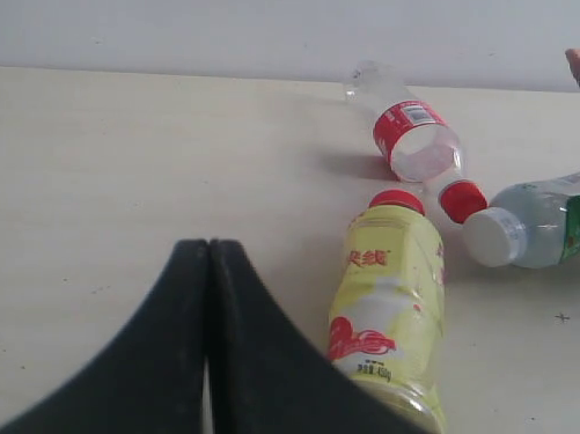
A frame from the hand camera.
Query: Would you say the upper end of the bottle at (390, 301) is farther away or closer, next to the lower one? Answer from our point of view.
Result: Farther away
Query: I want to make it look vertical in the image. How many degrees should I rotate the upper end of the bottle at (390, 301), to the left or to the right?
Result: Turn it 2 degrees to the left
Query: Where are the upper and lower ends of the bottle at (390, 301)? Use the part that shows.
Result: (394, 190) and (385, 424)
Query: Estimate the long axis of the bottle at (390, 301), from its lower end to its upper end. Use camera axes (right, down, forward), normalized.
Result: [0.18, -0.58, 0.80]
